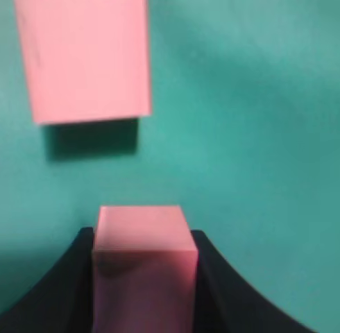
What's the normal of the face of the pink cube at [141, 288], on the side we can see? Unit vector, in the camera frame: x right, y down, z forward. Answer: x=0.16, y=0.29, z=-0.94
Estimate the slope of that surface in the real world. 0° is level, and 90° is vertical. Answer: 4 degrees.
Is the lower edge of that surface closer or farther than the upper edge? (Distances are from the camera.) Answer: Farther.
